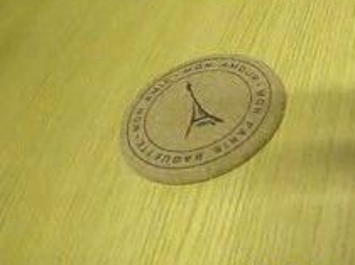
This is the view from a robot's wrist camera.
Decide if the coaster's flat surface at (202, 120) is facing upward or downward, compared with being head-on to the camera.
up

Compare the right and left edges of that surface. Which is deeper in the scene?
left

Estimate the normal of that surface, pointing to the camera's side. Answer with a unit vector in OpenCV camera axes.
x=-0.40, y=-0.59, z=-0.71

